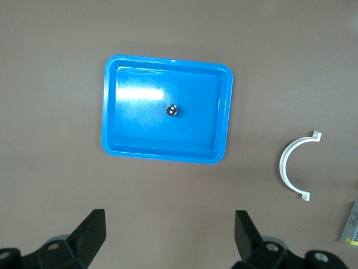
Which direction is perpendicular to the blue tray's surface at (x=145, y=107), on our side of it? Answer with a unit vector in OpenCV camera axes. (-0.01, 0.11, -0.99)
